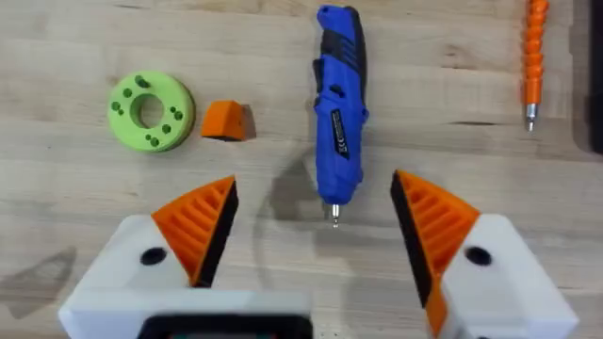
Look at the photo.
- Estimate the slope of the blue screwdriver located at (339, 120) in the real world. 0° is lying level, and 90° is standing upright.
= 3 degrees
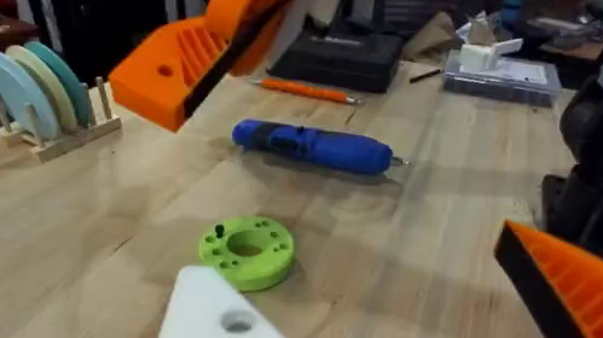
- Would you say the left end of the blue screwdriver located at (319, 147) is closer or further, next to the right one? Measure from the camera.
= further
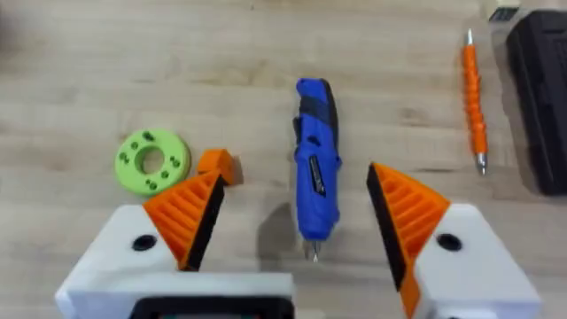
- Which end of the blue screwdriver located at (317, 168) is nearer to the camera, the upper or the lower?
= the lower end
